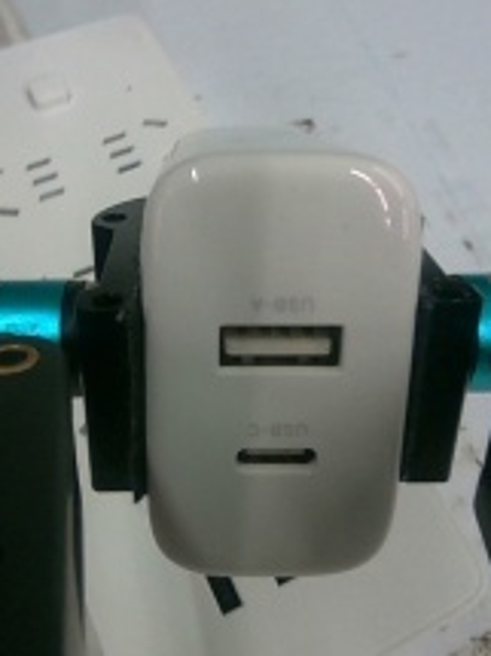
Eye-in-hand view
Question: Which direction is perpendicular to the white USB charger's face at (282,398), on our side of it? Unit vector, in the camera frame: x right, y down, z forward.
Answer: x=0.05, y=0.29, z=-0.96

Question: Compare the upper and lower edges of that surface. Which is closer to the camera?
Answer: upper

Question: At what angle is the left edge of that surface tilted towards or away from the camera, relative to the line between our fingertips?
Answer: 2° away

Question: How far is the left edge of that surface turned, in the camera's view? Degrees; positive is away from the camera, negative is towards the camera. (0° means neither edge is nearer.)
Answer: -6

